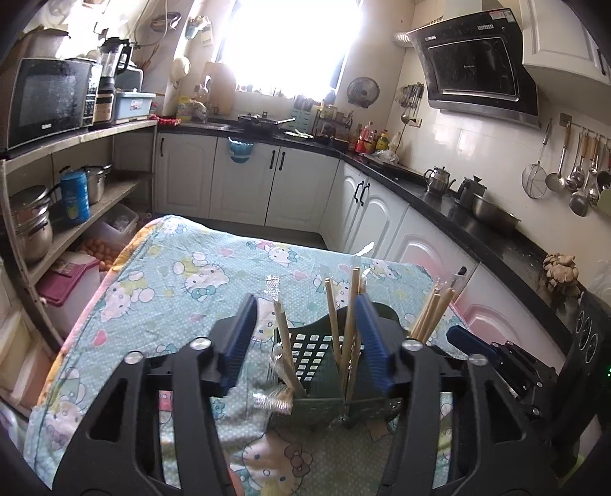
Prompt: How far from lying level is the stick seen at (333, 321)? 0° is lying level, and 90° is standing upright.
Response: 63 deg.

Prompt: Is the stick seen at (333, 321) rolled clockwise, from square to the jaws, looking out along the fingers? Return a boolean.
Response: False

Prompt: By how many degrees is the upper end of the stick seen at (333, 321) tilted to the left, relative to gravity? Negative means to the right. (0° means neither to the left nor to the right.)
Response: 27

